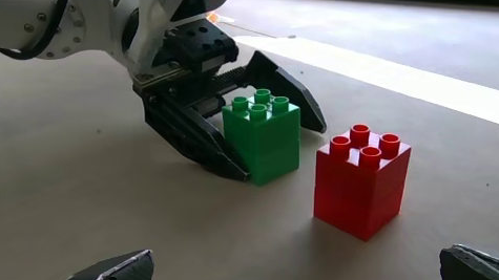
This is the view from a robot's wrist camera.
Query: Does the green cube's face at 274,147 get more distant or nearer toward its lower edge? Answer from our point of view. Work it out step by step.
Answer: Normal (right, down, forward): [0.54, 0.33, -0.77]
Result: More distant
